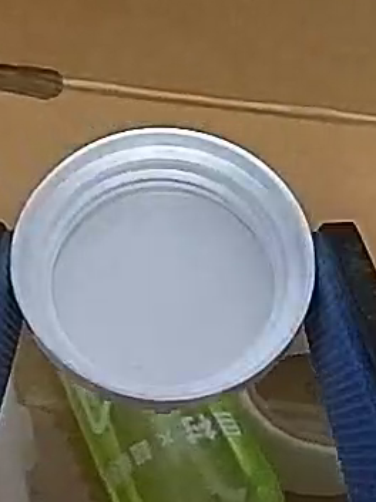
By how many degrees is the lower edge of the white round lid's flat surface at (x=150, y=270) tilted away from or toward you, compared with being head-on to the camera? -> 20° toward.
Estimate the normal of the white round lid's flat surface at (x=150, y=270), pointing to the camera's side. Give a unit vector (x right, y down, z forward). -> [0.02, -0.37, -0.93]
